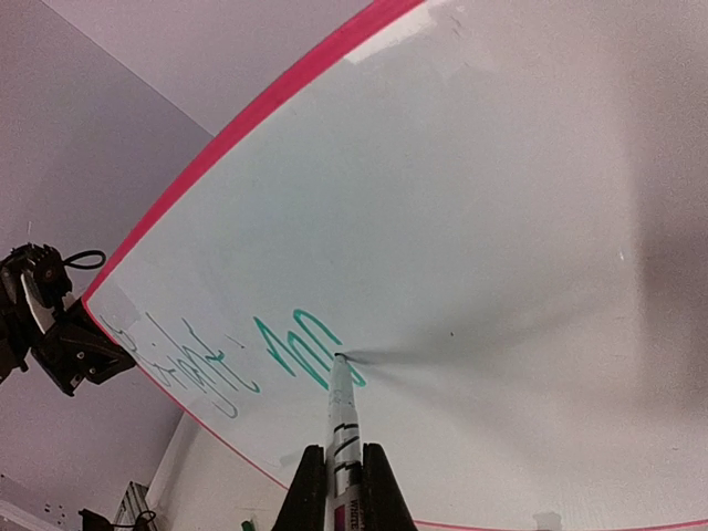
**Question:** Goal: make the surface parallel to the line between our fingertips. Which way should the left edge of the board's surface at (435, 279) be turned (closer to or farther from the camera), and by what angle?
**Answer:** Turn it 22° closer to the camera.

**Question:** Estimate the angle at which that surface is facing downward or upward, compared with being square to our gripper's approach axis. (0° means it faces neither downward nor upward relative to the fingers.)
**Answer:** 15° down.

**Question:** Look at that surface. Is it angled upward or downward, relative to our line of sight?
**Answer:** Down.

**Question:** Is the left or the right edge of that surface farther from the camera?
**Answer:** Left.

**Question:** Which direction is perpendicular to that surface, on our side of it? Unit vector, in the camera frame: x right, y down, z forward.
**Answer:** [-0.35, 0.61, -0.71]

